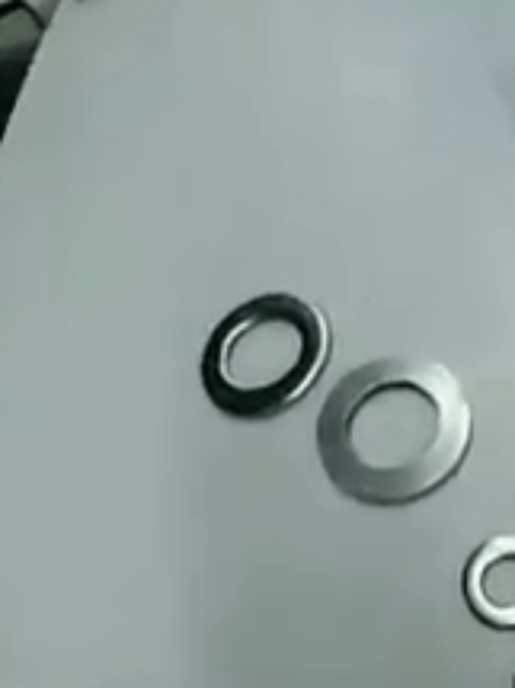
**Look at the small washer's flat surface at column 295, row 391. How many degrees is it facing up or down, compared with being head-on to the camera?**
32° up

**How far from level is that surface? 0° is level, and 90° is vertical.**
1°

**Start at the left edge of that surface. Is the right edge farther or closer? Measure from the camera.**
Closer

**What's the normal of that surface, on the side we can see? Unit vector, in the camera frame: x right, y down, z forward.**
x=-0.38, y=-0.56, z=-0.74

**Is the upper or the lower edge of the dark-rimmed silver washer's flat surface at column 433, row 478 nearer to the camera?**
The lower edge

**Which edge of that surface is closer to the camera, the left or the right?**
The right edge

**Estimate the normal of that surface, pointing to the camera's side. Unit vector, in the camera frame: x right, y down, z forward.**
x=-0.40, y=-0.54, z=-0.74

